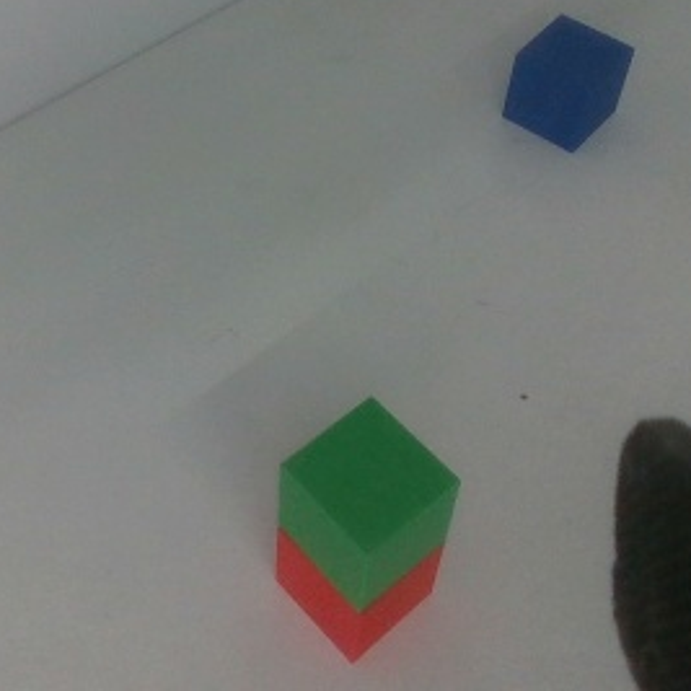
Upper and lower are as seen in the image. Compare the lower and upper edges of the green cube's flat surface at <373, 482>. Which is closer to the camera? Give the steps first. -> Normal (right, down, forward): (0.03, -0.45, -0.89)
Result: Lower.
